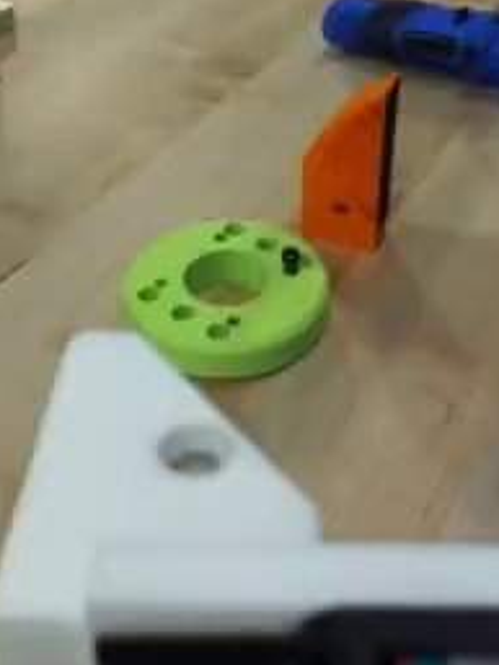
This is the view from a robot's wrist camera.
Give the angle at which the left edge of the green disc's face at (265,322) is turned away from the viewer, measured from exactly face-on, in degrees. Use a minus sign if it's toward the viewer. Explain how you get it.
Normal (right, down, forward): [-0.04, -0.71, -0.70]
Result: 3
